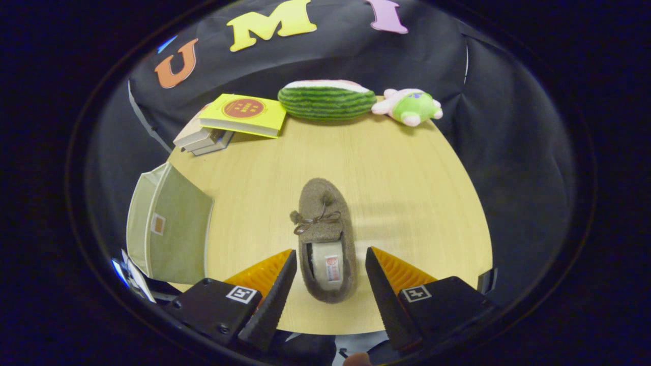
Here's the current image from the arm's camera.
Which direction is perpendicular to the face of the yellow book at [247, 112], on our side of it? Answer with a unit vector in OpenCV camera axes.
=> (0.38, -0.47, -0.79)
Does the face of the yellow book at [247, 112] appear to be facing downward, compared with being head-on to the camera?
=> No.
